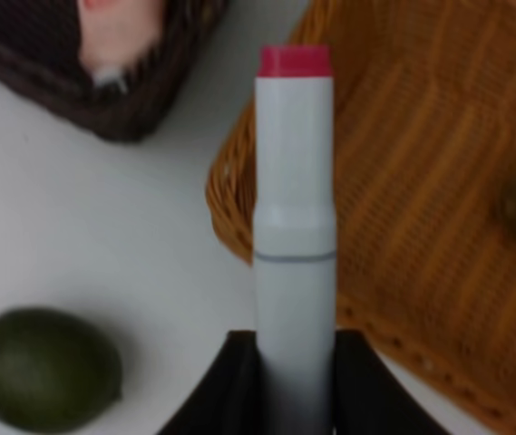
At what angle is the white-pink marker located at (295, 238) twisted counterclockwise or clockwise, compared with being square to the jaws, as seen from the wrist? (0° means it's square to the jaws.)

1 degree counterclockwise.

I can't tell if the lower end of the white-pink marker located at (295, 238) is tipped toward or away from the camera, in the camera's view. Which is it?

Away.

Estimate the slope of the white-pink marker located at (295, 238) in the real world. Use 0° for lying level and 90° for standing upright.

24 degrees.

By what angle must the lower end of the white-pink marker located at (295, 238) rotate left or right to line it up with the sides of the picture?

Turn it 1 degree left.

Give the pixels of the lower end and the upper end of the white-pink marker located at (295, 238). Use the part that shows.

(298, 434) and (292, 47)

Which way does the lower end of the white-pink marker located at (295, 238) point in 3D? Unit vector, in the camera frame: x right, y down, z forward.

(0.03, 0.98, 0.18)

